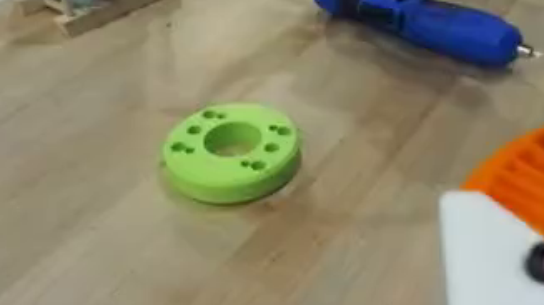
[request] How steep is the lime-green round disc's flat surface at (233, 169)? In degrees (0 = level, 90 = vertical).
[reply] 1°.
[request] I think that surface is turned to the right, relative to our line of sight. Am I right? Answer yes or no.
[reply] No.
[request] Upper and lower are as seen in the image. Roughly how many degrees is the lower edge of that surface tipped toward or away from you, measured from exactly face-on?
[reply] 49° toward me.
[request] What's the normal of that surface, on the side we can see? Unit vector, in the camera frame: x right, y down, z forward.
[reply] [-0.09, -0.77, -0.63]
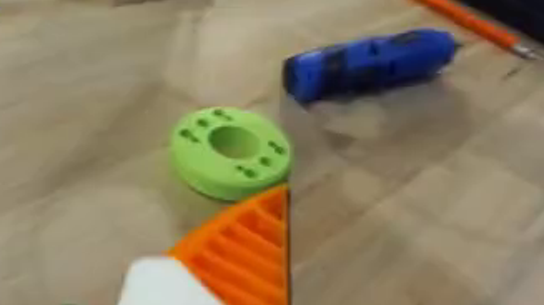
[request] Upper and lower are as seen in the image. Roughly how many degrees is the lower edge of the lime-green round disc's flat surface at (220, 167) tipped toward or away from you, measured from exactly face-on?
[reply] 48° toward me.
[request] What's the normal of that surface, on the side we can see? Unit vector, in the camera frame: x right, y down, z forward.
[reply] [0.22, -0.75, -0.62]
